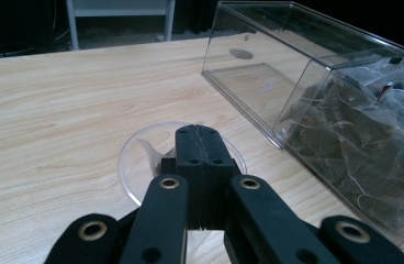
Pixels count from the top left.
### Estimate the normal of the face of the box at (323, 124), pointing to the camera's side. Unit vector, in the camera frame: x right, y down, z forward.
(-0.79, 0.25, -0.56)

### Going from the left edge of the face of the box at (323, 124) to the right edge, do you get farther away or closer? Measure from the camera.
Closer

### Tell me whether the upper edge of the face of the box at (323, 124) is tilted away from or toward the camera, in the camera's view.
Toward

